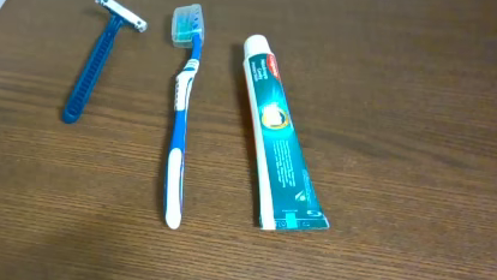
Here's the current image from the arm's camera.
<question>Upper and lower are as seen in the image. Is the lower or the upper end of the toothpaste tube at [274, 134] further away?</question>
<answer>upper</answer>
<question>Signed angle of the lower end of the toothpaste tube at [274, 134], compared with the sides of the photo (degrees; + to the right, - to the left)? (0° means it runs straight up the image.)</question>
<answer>13</answer>
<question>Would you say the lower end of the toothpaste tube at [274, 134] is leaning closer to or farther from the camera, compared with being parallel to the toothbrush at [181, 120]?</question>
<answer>farther</answer>
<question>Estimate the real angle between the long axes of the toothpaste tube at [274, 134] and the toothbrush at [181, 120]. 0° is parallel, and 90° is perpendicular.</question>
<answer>11 degrees</answer>
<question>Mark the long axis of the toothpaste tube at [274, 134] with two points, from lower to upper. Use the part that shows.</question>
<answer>[296, 232] and [252, 36]</answer>
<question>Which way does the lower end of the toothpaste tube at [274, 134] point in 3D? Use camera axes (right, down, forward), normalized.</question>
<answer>[0.16, 0.84, -0.52]</answer>
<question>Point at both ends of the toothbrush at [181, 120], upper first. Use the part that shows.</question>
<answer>[194, 4] and [169, 228]</answer>
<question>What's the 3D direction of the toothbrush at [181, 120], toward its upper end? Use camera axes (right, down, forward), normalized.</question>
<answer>[-0.02, -0.77, 0.64]</answer>
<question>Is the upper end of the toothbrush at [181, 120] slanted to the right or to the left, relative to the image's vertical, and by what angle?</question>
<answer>right by 6 degrees</answer>
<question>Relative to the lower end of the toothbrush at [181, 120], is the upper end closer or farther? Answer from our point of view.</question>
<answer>farther</answer>
